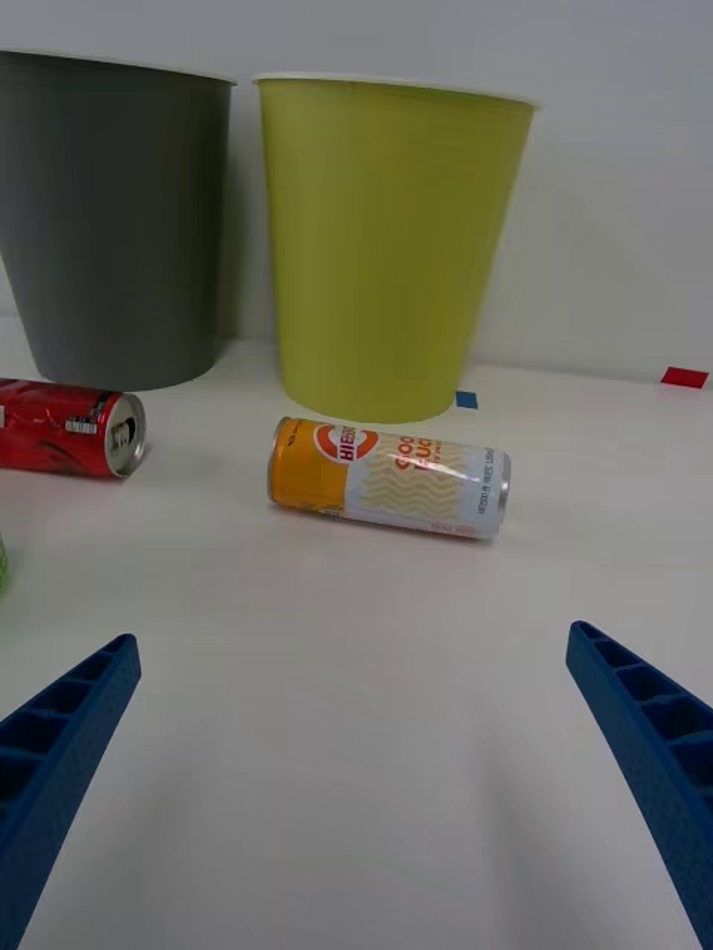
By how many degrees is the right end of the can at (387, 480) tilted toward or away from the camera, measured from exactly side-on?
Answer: 4° toward the camera
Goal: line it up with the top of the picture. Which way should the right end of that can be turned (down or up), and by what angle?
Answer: Turn it 13° up
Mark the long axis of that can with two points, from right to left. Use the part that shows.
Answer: (505, 506) and (271, 454)
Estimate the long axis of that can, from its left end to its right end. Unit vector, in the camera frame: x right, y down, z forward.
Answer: [0.97, 0.22, -0.12]
